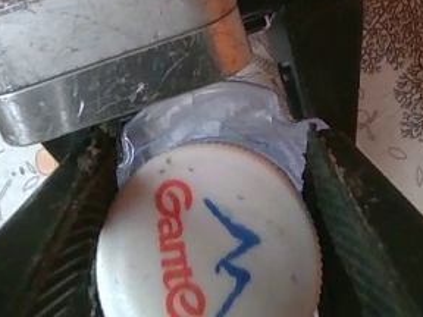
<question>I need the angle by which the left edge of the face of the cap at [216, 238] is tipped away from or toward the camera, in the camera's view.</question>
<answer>away from the camera by 1 degree</answer>
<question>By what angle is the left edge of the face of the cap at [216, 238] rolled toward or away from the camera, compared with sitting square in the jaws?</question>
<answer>away from the camera by 2 degrees</answer>
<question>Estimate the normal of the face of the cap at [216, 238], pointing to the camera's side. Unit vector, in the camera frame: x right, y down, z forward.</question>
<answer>[-0.02, -0.02, -1.00]</answer>
